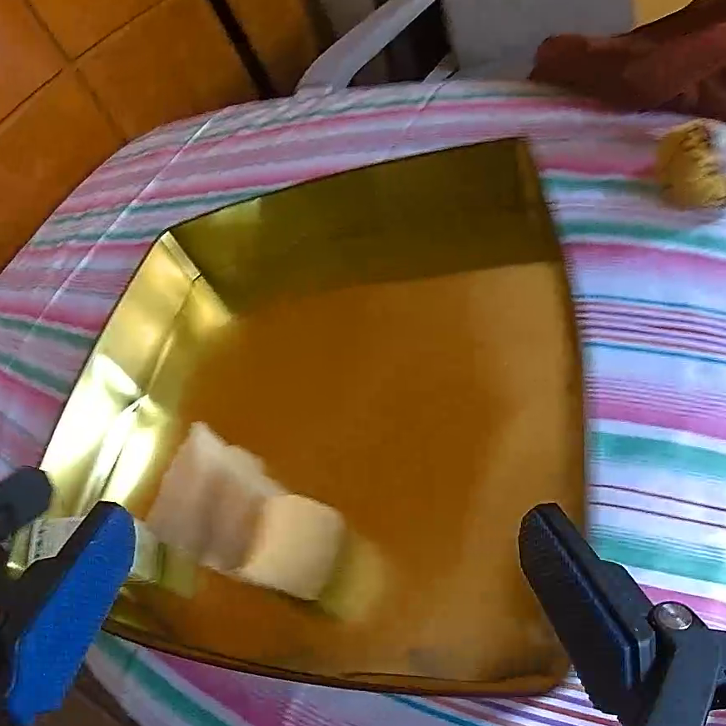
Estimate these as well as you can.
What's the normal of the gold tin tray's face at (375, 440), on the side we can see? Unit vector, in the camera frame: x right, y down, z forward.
[-0.34, -0.56, -0.75]
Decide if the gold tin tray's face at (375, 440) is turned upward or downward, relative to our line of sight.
Up
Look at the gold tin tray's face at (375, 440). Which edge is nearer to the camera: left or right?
Right
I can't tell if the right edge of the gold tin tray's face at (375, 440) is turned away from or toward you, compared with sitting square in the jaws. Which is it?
Toward
